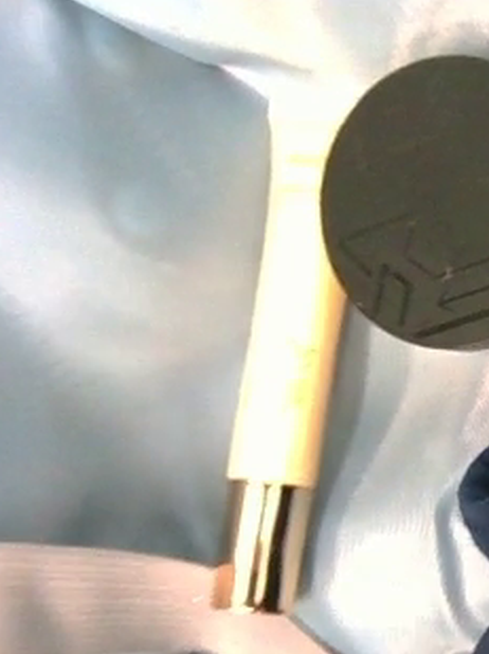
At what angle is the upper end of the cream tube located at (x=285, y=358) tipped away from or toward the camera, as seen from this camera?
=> Away by 18 deg.
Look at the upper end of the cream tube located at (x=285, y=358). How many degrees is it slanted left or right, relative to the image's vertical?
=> Right by 5 deg.
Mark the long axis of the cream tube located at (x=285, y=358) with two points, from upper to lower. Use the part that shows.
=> (x=309, y=91) and (x=263, y=612)
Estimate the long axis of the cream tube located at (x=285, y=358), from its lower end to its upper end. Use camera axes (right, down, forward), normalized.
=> [0.12, -0.94, 0.31]
